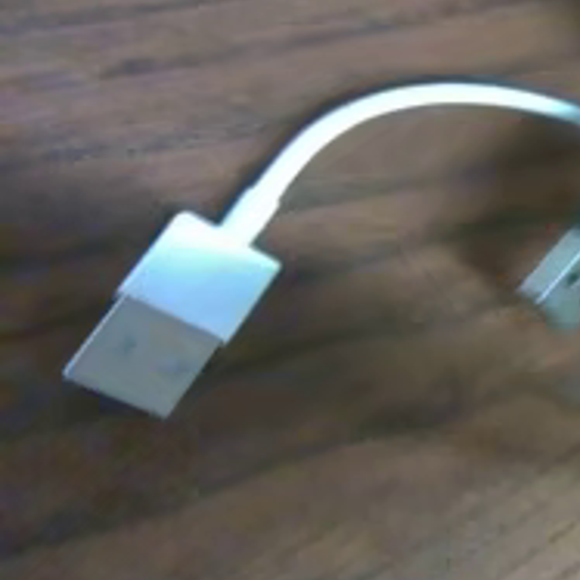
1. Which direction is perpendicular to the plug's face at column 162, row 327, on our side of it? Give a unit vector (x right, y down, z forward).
x=0.08, y=-0.20, z=-0.98
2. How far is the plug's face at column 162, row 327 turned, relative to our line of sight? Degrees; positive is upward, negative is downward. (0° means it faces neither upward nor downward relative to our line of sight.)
10
